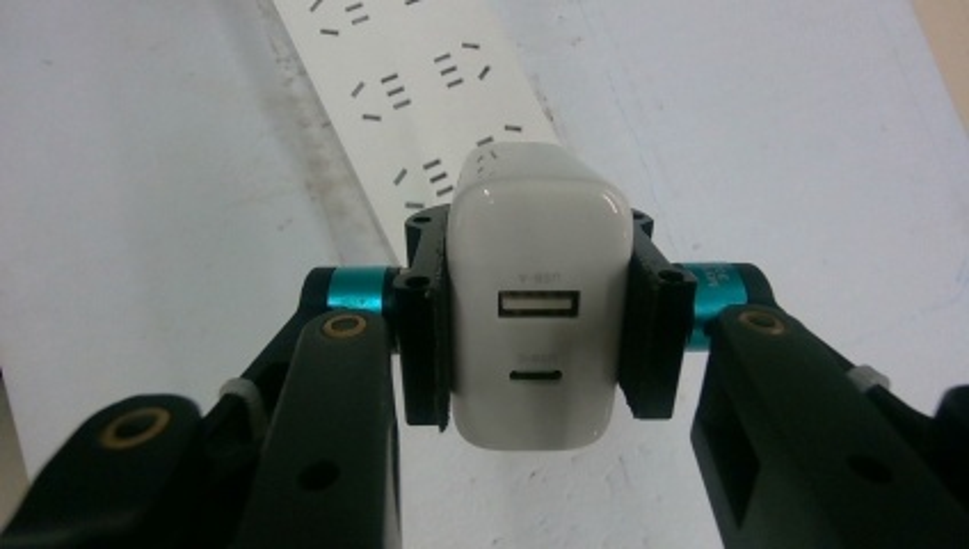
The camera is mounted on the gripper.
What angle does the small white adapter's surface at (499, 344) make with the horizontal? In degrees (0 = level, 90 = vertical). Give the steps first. Normal (right, down, forward): [-0.09, 0.31, -0.95]
Up: [0.15, -0.14, -0.98]
Result: 29°
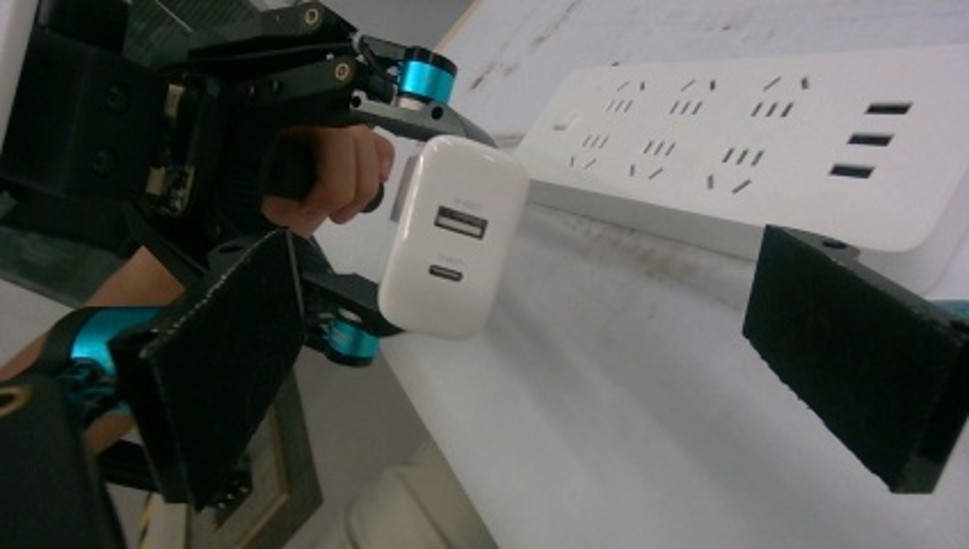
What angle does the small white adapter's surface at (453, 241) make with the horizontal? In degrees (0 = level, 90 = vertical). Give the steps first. Normal (right, down, forward): [0.11, 0.19, -0.97]
Up: [-0.61, -0.51, -0.61]
Result: 65°
